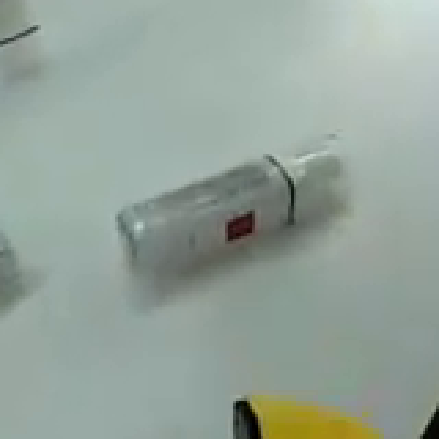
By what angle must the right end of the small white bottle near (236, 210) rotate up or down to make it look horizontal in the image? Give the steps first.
Ends: right (345, 167); left (126, 250)
Result: Turn it 21 degrees down
